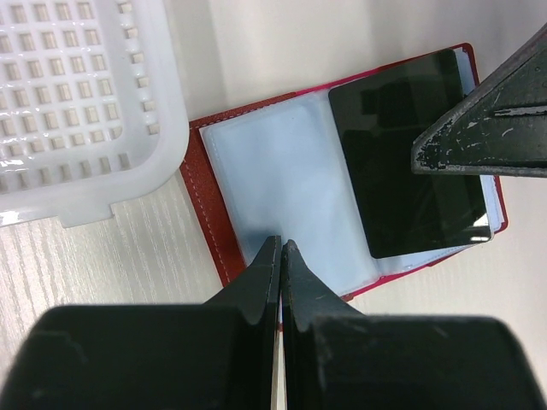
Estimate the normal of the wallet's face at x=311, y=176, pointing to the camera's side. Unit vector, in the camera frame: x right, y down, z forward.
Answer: [0.21, 0.11, -0.97]
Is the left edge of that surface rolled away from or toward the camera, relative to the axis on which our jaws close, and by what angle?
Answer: Toward by 14°
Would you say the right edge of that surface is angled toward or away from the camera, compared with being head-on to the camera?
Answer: Away
